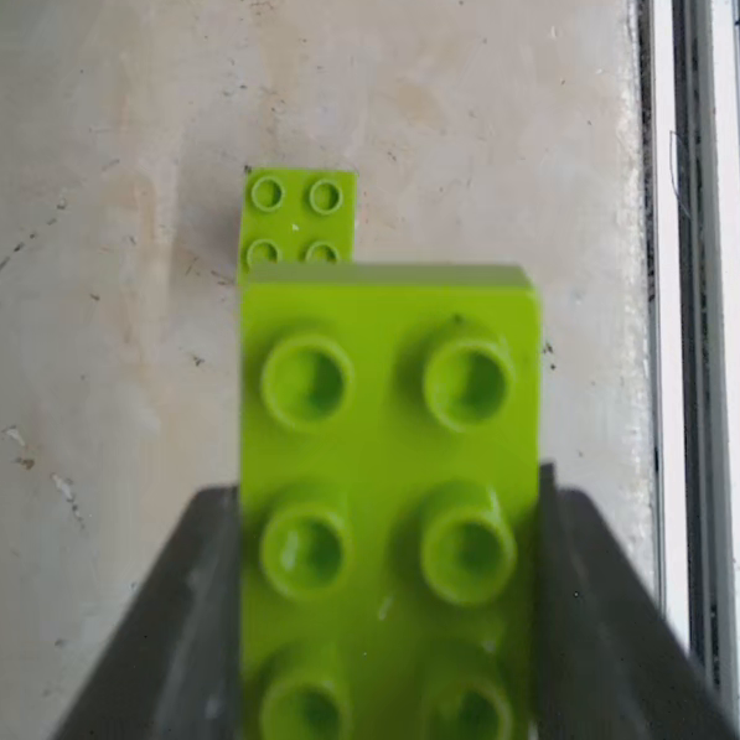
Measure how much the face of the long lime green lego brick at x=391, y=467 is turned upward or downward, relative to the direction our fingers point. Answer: Up by 32°
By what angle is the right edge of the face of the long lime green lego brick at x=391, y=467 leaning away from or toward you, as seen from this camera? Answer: 0°
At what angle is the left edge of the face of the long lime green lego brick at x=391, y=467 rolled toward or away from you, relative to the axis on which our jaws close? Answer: Away by 2°
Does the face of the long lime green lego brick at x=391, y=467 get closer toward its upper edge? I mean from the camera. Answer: Yes
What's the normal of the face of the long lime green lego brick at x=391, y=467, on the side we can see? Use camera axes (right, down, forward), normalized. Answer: (-0.03, 0.26, -0.96)
